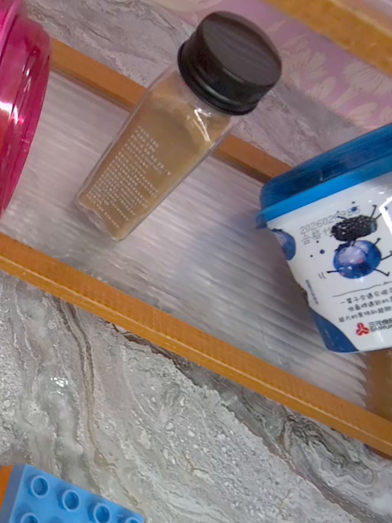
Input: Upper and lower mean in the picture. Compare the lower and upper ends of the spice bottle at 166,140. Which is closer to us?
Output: The upper end
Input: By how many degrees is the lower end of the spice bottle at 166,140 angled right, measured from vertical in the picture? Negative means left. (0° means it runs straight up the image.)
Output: -40
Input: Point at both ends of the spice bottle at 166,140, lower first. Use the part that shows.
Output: 95,224 and 259,28
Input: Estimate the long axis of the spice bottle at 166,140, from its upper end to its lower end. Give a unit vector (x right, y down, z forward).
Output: (-0.65, 0.50, 0.57)
